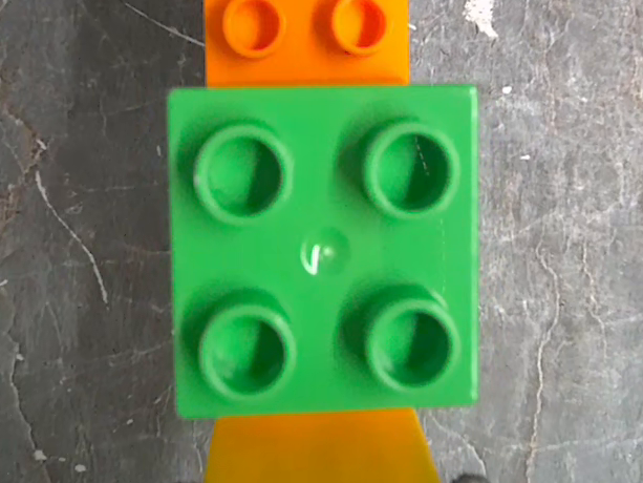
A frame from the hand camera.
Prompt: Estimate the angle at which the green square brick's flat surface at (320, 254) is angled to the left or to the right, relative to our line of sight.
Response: right by 3°

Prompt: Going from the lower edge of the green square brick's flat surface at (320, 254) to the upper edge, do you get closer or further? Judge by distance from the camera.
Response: closer

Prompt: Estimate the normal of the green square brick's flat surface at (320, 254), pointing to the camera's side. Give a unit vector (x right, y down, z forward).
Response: x=0.05, y=0.19, z=-0.98

